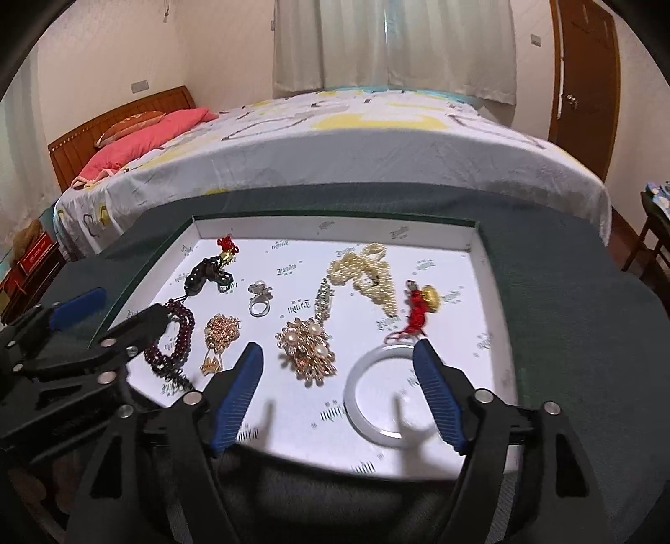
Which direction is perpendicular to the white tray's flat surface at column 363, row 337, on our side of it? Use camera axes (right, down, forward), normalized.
(-0.10, -0.72, -0.69)
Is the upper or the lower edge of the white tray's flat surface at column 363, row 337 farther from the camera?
upper
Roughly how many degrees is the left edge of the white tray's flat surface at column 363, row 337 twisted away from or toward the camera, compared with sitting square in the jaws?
5° away
